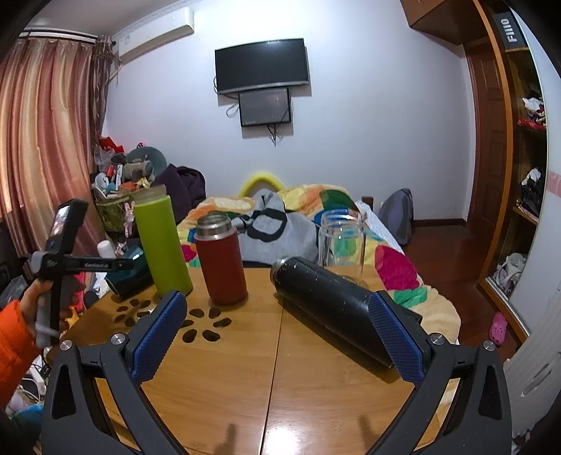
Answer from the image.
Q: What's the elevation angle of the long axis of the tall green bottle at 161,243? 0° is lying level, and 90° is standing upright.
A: 86°
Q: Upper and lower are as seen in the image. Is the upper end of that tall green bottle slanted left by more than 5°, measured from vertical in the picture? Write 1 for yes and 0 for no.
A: 1
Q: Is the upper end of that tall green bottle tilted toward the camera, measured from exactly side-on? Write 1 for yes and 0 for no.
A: 1
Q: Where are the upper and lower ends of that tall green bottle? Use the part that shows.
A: 146,188 and 181,297
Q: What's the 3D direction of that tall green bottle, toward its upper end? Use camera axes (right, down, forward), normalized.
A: x=-0.11, y=-0.93, z=-0.35
